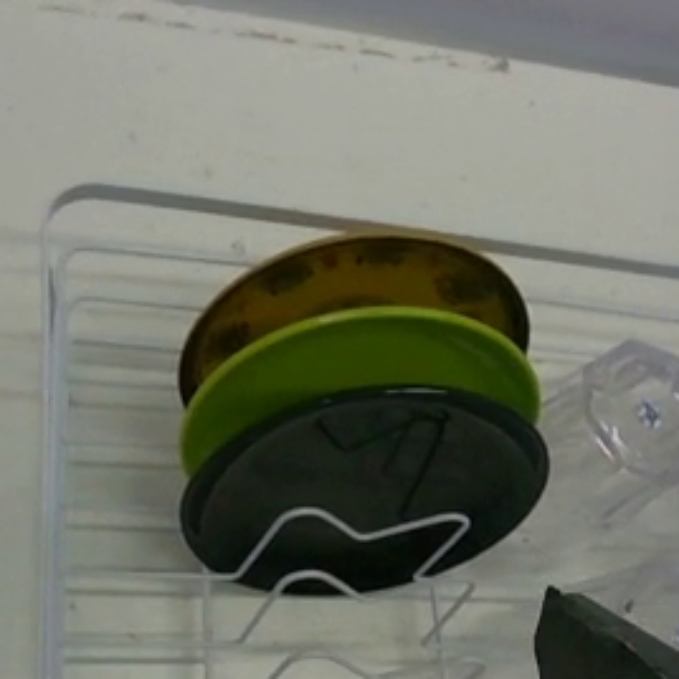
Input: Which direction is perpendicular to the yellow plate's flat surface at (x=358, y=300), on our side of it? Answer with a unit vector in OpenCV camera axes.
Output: x=0.22, y=0.41, z=-0.88
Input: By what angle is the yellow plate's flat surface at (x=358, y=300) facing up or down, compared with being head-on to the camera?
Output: 23° down
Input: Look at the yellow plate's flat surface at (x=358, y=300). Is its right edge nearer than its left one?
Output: No
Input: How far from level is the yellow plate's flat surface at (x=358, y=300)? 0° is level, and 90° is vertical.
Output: 53°
